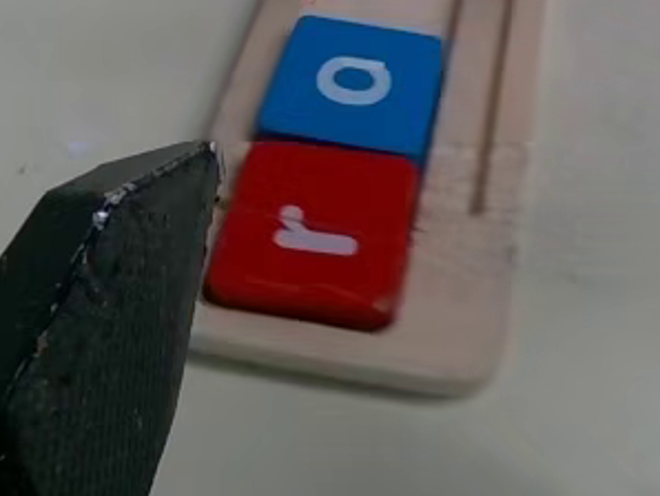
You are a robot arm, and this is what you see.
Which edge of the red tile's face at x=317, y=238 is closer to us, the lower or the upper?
Lower

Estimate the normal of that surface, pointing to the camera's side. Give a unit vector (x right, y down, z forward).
x=0.02, y=-0.50, z=-0.86

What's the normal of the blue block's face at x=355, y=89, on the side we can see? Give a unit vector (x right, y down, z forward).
x=-0.01, y=-0.50, z=-0.86

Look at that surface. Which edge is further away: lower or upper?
Upper

